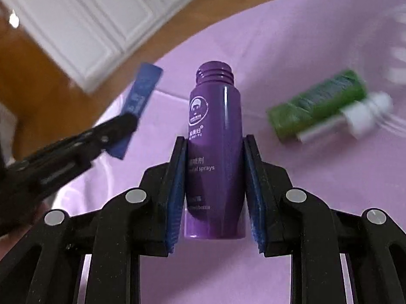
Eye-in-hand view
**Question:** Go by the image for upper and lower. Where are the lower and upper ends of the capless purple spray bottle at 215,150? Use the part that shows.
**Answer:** 215,239 and 215,61

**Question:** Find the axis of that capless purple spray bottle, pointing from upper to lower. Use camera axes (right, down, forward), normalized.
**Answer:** [-0.01, 0.96, -0.26]

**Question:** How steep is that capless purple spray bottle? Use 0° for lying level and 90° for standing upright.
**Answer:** 15°

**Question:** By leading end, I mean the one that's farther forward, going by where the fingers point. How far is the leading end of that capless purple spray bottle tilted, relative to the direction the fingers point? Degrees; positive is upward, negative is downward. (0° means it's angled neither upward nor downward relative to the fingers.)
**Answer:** 45

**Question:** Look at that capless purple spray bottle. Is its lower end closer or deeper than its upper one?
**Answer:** closer

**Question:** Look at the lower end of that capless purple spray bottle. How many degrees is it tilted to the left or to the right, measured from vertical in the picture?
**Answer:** 0°

